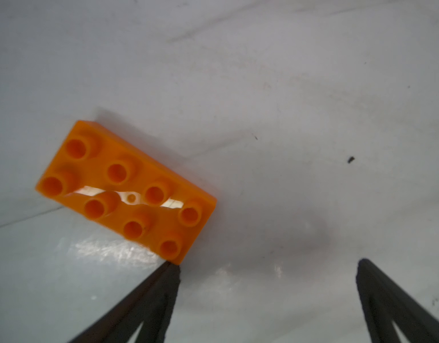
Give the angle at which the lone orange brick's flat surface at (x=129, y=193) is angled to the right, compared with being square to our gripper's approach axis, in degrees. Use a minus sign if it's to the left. 12
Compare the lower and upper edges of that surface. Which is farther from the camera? lower
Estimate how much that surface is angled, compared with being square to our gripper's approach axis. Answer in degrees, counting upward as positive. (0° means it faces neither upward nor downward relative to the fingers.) 22
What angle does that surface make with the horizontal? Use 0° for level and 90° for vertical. 3 degrees
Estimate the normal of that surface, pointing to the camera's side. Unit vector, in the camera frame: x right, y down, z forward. (-0.06, 0.11, -0.99)
